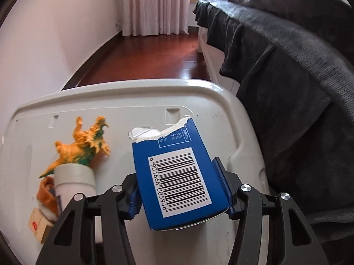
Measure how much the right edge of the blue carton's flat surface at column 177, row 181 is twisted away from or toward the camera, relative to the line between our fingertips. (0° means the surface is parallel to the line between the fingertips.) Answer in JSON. {"direction": "away", "degrees": 1}
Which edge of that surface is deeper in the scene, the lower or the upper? the upper edge
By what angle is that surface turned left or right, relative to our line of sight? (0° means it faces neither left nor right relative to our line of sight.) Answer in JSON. {"direction": "left", "degrees": 1}
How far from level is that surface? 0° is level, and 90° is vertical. 4 degrees
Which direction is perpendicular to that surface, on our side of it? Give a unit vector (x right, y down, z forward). x=-0.01, y=-0.49, z=-0.87
